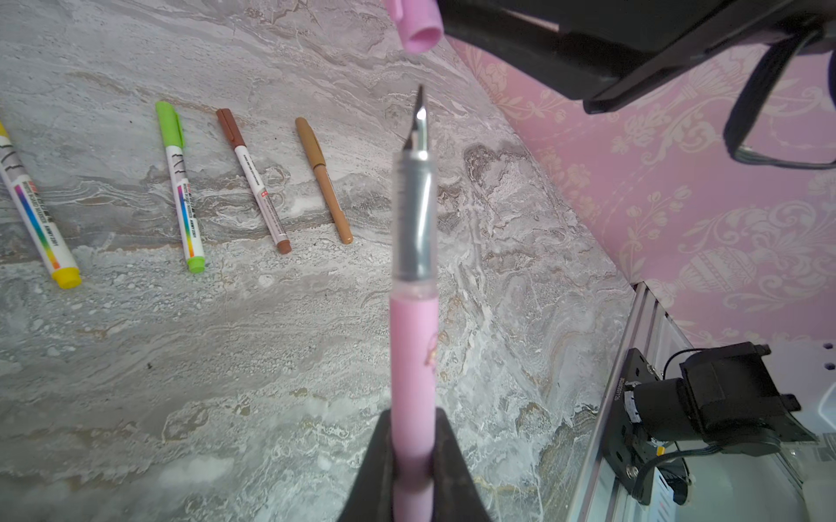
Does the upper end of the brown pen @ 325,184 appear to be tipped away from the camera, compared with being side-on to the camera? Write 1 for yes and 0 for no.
1
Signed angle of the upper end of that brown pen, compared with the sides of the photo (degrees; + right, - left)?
-21
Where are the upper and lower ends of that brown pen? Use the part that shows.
299,117 and 348,243
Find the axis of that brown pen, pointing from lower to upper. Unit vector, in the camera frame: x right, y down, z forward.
x=-0.42, y=-0.88, z=0.22
